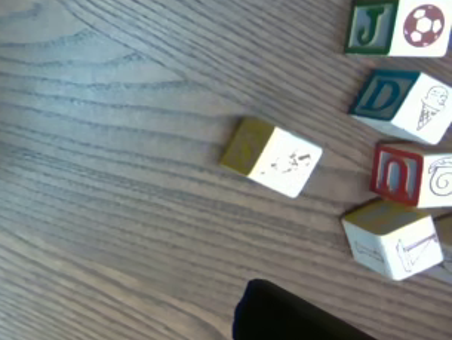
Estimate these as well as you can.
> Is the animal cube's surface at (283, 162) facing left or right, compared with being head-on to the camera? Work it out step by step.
Normal (right, down, forward): (0.48, 0.26, -0.84)
Result: Right.
